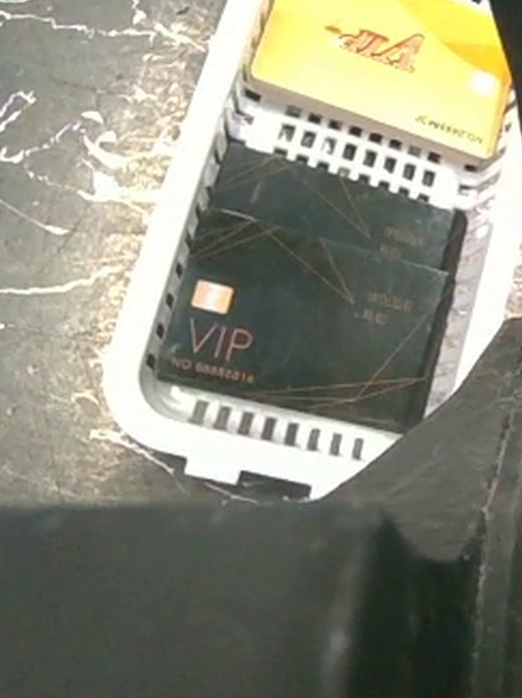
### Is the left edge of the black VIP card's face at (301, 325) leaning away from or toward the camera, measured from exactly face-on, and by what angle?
6° toward.

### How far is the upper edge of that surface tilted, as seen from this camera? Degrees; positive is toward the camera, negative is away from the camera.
-4

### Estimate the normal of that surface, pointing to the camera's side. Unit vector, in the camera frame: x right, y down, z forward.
x=0.07, y=-0.05, z=-1.00

